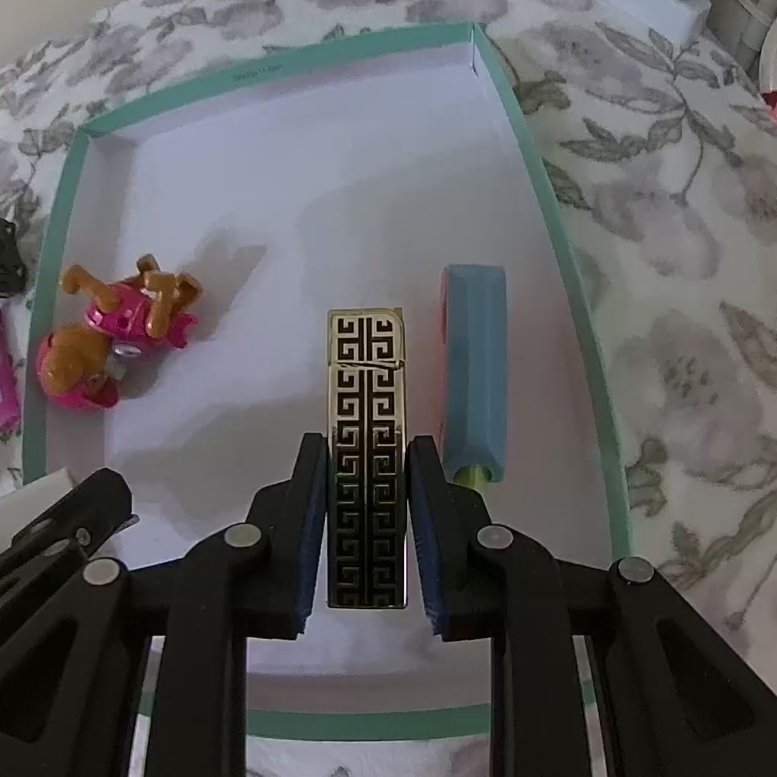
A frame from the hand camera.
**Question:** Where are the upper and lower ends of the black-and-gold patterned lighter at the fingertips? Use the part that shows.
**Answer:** (368, 308) and (365, 610)

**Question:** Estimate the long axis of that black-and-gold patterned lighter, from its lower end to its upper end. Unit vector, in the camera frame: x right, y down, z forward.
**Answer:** (0.00, -0.98, 0.19)

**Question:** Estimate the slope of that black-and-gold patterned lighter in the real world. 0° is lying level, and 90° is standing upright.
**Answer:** 1 degree

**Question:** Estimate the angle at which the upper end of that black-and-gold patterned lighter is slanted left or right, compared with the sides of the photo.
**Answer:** 1 degree right

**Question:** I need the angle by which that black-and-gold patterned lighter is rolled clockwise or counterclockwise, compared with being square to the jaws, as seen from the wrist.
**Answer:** 1 degree clockwise

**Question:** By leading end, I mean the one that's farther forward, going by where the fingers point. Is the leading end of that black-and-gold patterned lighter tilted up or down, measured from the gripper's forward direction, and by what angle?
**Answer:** 56 degrees up

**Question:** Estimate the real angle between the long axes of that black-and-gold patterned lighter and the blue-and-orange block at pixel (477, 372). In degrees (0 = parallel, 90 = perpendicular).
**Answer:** 4 degrees

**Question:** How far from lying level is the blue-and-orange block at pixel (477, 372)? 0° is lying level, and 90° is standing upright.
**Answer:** 0 degrees

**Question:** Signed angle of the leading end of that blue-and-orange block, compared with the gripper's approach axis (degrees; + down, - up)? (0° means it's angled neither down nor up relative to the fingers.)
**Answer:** -58

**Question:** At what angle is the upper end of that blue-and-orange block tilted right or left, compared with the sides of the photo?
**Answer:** 2 degrees right

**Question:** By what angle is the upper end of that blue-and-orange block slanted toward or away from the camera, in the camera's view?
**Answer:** 13 degrees away

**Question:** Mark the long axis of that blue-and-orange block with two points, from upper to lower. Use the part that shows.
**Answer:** (478, 263) and (472, 481)

